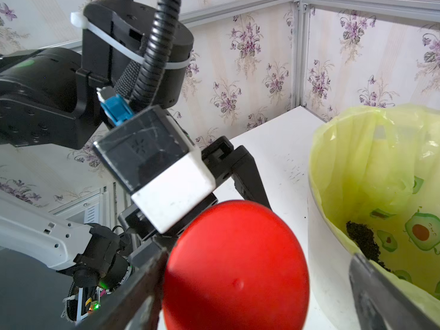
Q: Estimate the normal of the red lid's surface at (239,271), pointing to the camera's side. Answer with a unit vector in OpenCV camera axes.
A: [-0.12, -0.13, -0.98]
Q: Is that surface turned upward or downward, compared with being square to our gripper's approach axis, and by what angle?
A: up by 38 deg
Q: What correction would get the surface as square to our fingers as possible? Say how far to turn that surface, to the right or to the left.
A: turn it left by 4 deg
